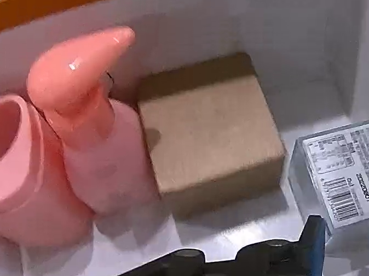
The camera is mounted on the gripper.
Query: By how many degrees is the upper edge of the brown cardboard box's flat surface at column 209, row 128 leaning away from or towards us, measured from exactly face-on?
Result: away from us by 27 degrees
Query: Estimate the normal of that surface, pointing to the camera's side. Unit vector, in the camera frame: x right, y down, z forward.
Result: [-0.19, -0.42, -0.89]
